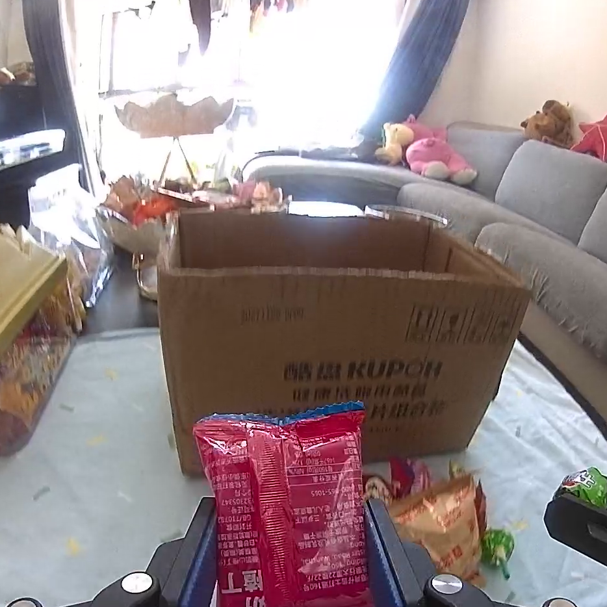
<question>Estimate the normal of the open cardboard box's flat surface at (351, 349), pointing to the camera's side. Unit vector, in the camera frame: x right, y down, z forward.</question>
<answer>x=0.19, y=0.44, z=-0.88</answer>
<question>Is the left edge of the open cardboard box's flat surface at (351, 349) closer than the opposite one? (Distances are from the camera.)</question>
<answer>Yes.</answer>
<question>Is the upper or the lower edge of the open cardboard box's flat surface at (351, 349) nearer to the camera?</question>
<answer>Upper.</answer>
